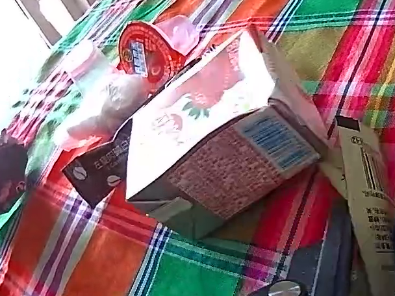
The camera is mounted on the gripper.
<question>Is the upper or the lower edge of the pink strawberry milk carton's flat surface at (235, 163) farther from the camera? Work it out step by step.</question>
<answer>Normal (right, down, forward): [0.03, 0.64, -0.76]
Result: lower</answer>
